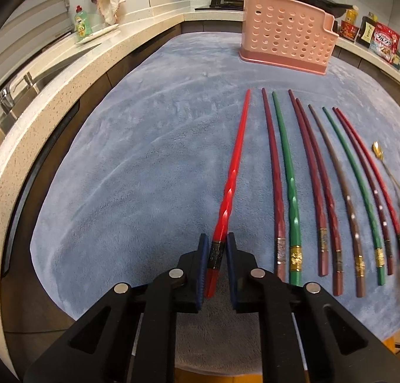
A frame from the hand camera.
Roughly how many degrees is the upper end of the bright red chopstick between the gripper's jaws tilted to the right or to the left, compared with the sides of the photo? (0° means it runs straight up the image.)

12° right

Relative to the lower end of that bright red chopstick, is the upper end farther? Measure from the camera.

yes

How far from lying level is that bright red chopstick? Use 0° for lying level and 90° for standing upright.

2°

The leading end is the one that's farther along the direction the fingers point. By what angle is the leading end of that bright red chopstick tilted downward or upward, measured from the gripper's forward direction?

46° up

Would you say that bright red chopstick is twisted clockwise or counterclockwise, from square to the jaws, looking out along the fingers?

CW

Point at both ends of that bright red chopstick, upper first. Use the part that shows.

column 249, row 89 and column 206, row 297

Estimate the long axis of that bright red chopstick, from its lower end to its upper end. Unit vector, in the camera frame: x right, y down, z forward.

(0.25, -0.86, 0.44)

